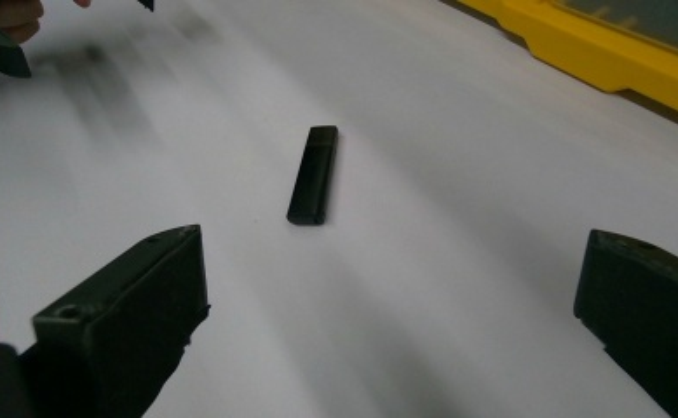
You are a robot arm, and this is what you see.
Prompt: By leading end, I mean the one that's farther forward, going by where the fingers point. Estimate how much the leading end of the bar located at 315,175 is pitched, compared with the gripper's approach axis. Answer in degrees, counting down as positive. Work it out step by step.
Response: Ends: upper 327,124; lower 303,226
Axis, lower to upper (right, down, forward): x=0.14, y=-0.83, z=0.54
Fingers: x=0.03, y=-0.31, z=0.95
Result: -39

